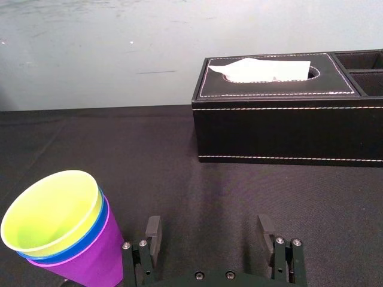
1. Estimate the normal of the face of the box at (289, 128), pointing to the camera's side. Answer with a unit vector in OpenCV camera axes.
[-0.17, 0.66, -0.73]
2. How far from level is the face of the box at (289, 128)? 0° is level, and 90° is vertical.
90°
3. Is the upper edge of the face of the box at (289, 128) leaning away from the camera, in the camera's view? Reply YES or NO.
NO
